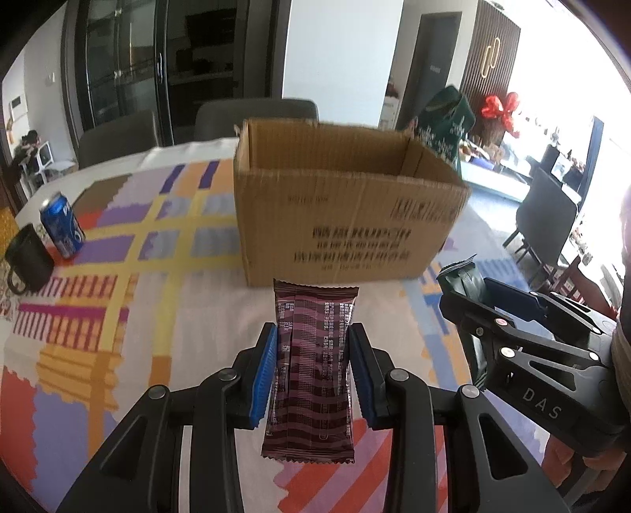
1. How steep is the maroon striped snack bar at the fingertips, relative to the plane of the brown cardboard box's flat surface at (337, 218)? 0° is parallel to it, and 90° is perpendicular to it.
73 deg
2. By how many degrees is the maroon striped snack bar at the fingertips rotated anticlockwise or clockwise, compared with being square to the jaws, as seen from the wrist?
1 deg clockwise
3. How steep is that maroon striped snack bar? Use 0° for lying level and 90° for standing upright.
16 deg
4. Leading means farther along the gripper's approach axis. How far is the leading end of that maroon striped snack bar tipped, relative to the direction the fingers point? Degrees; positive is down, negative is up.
-51
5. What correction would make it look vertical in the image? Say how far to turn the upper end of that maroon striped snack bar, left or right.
turn it 1 deg left
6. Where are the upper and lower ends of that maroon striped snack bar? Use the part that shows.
(314, 281) and (310, 463)
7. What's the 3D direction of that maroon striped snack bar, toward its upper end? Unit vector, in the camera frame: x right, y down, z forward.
(0.02, -0.89, 0.45)
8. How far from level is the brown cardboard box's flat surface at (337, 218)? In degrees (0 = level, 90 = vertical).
88 deg
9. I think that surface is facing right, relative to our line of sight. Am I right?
yes
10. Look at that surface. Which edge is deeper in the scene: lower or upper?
lower
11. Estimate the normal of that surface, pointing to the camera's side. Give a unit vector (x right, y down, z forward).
(0.14, 0.75, -0.65)
